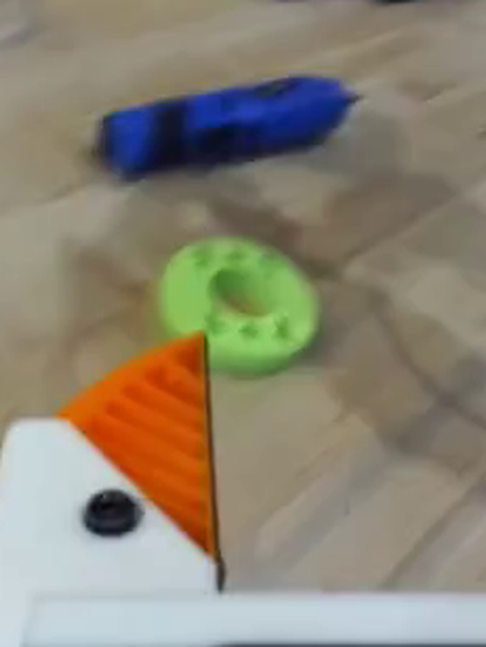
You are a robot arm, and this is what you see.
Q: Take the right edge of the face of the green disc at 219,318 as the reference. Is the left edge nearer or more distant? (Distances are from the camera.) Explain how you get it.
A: Normal (right, down, forward): x=0.29, y=-0.64, z=-0.72
Result: Nearer.
